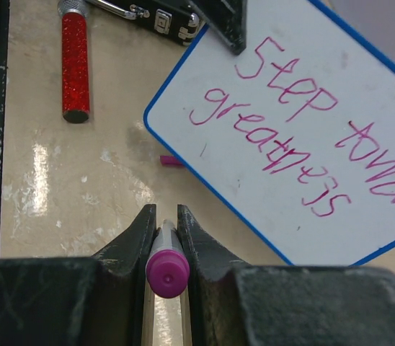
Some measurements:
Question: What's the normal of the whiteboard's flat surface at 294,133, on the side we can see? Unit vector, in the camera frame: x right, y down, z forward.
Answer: x=-0.32, y=0.30, z=-0.90

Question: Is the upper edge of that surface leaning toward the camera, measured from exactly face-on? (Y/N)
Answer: Y

